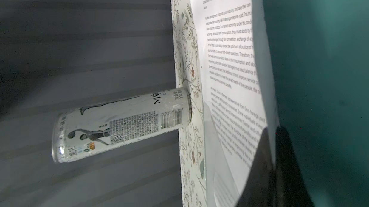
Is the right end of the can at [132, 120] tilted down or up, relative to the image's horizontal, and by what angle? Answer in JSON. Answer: {"direction": "up", "degrees": 14}
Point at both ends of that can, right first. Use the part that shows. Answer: [191, 106] and [52, 140]
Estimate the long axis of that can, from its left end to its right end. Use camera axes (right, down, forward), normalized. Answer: (0.97, -0.16, 0.17)
